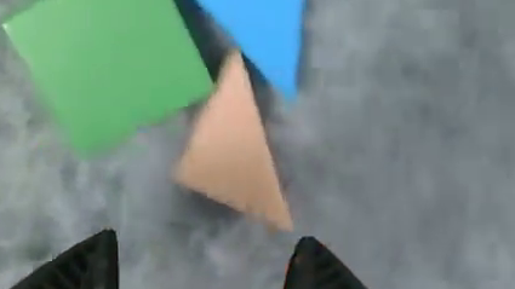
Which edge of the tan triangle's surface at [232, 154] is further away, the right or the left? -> Right.
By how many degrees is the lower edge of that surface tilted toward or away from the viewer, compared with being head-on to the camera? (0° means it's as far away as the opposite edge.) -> Away by 20 deg.
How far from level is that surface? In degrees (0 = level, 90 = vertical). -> 2 deg.
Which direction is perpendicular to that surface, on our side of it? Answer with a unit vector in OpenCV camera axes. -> [0.31, 0.31, -0.90]
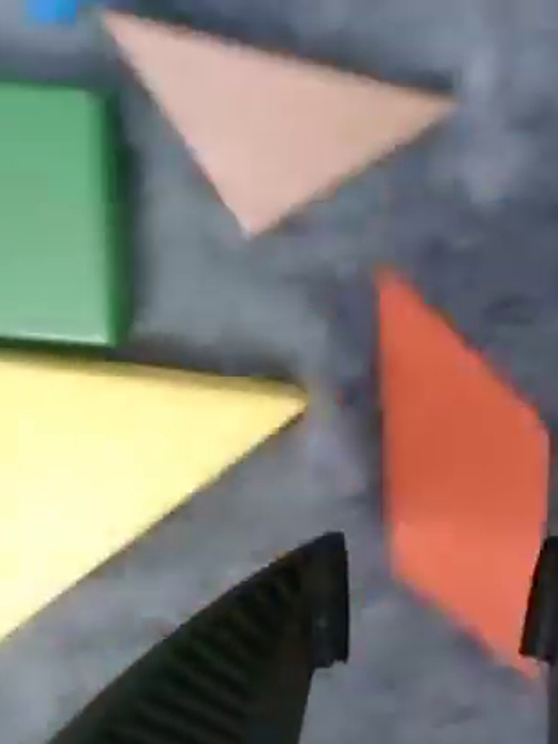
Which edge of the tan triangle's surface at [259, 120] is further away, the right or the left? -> Left.
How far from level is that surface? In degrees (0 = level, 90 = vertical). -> 5 deg.
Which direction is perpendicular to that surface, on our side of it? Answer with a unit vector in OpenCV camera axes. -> [-0.14, 0.37, -0.92]
